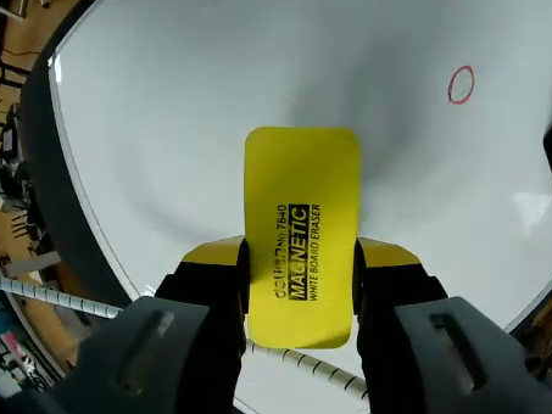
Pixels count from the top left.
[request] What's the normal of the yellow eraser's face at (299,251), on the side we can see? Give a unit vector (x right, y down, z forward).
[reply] (-0.08, 0.13, -0.99)
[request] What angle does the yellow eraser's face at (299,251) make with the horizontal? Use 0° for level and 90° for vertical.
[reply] 7 deg.
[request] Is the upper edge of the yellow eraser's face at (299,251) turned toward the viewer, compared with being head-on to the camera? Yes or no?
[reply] Yes.
